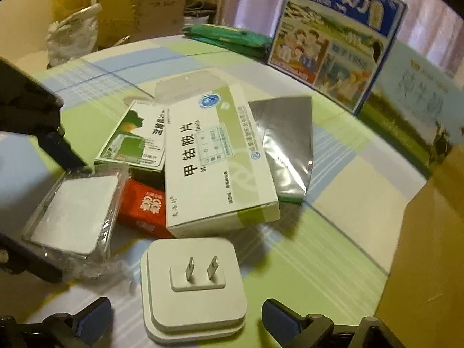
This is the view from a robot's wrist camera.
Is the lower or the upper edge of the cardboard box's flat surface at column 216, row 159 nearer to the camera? Lower.
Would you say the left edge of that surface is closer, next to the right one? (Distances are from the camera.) No.
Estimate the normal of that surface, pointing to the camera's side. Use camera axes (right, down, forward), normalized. [-0.25, -0.54, -0.81]
